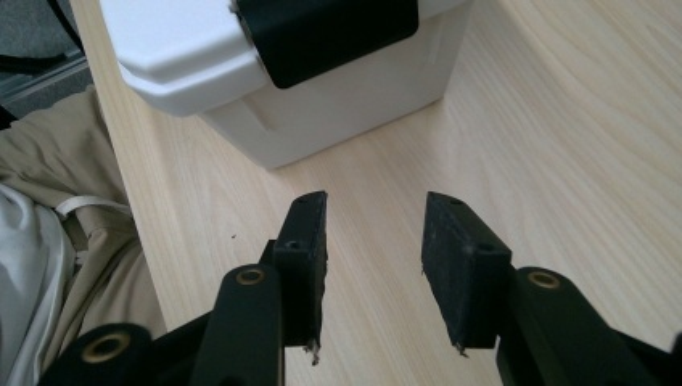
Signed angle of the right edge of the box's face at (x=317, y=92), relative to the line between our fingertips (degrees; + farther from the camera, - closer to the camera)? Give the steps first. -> Normal (right, down, forward): x=0.38, y=0.89, z=-0.25
Line between the fingertips: x=1.00, y=0.01, z=0.01
Result: 23
